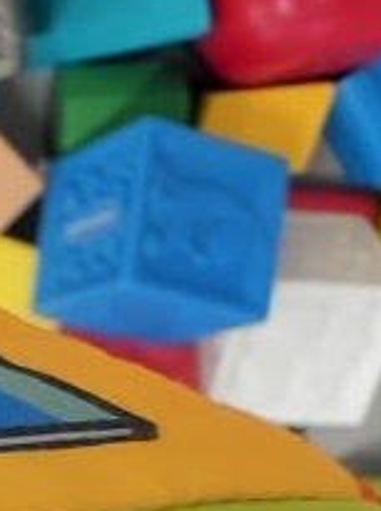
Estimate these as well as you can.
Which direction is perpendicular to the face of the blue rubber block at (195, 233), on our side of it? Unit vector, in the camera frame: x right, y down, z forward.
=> (0.61, -0.17, -0.78)
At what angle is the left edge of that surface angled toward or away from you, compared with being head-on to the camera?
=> 38° toward
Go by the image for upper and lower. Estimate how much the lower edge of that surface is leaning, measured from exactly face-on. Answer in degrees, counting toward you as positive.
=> 14
